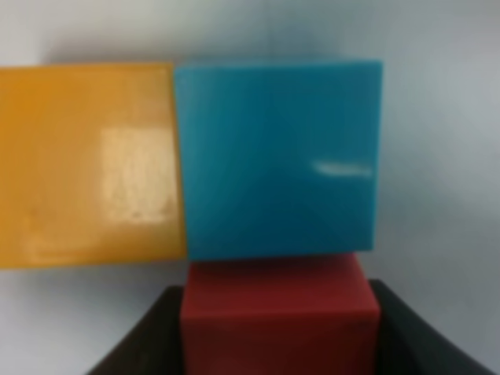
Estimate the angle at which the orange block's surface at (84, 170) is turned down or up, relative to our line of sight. 10 deg down
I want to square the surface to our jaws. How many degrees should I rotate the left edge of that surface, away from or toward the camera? Turn it 2 deg away from the camera
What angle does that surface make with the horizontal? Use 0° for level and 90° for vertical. 4 deg
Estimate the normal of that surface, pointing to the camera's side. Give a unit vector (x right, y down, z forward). [0.07, 0.19, -0.98]
